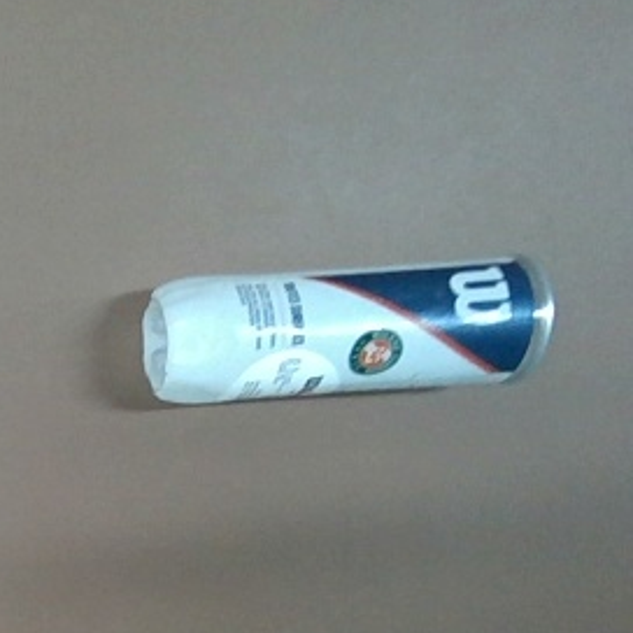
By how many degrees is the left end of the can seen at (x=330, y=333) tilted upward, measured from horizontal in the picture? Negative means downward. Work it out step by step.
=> Ends: left (x=143, y=349); right (x=553, y=314)
Result: -5
